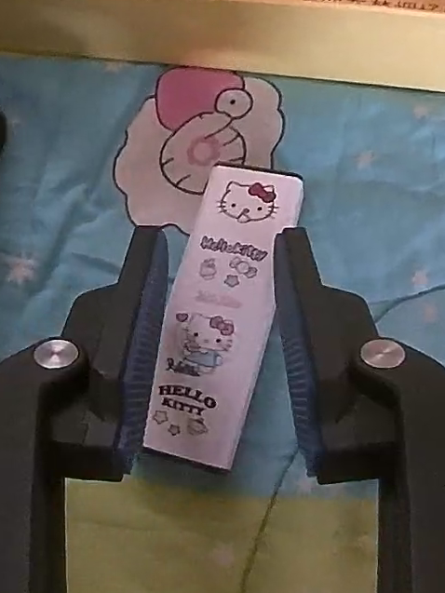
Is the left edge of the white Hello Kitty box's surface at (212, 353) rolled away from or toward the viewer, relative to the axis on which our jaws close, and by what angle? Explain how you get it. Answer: Normal (right, down, forward): (-0.17, -0.24, -0.96)
Line between the fingertips: (1.00, 0.00, 0.00)
Result: 9 degrees away from the viewer
